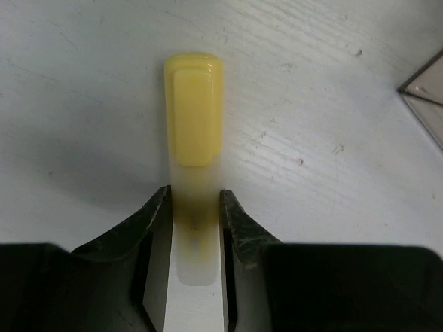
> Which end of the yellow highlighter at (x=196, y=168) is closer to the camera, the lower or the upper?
the upper end
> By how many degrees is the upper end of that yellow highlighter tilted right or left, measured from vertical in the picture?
left by 3°
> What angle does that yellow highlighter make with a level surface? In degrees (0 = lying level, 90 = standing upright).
2°
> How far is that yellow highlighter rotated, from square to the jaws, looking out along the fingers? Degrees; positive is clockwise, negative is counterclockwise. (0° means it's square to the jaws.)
-1
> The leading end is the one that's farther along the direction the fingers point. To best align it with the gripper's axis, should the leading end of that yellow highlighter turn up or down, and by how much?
turn it down by 65°
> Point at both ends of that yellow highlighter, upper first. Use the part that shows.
(x=190, y=53) and (x=202, y=285)
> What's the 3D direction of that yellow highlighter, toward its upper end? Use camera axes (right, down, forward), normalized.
(-0.01, -0.89, -0.45)
